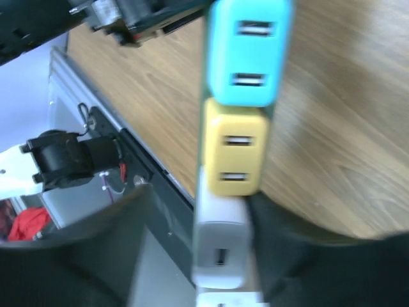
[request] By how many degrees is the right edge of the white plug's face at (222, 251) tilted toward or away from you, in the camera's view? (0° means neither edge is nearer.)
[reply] 3° toward
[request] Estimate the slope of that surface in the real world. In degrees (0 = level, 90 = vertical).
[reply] 35°
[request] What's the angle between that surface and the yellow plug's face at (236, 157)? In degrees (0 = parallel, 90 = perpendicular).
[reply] 5°
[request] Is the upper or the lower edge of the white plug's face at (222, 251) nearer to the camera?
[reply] Upper
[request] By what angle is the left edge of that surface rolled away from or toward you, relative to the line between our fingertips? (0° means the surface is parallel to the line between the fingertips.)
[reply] 5° away
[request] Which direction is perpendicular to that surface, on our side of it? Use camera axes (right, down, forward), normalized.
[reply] [-0.09, 0.41, -0.91]
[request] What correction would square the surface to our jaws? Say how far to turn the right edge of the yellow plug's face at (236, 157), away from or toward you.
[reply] Turn it 3° away from me
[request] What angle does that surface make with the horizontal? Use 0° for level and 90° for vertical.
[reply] 37°
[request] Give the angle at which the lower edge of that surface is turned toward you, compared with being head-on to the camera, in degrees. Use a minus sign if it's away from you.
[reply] -30
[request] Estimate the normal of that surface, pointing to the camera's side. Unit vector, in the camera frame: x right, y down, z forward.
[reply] [-0.06, 0.48, -0.87]
